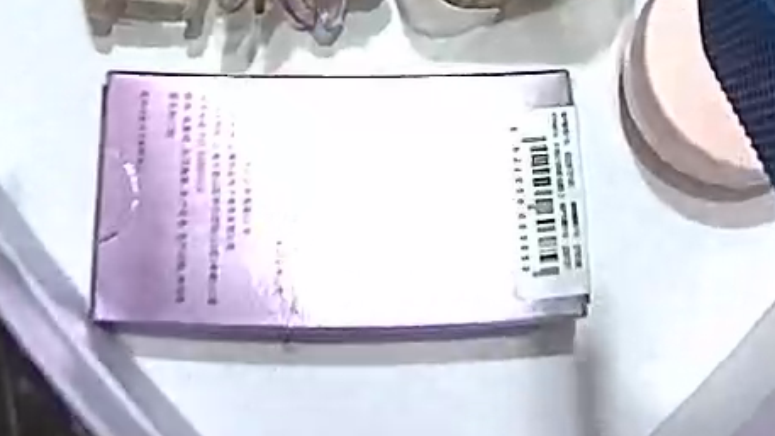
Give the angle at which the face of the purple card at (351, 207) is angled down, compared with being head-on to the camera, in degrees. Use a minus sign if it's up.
-6
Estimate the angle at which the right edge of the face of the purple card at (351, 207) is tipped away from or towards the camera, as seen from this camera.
Away by 2 deg.
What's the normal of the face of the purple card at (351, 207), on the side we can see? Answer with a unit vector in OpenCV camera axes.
x=0.07, y=-0.10, z=-0.99
